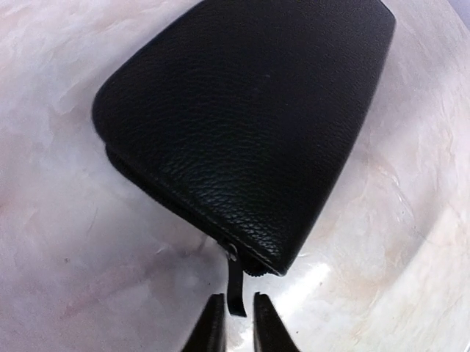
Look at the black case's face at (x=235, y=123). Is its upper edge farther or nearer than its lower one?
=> farther
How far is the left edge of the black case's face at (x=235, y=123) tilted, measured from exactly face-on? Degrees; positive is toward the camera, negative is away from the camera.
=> 18
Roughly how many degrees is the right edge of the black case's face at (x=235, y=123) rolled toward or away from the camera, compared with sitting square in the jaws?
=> away by 18 deg
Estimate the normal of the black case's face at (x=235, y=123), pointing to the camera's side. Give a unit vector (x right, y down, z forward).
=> (0.29, -0.17, -0.94)
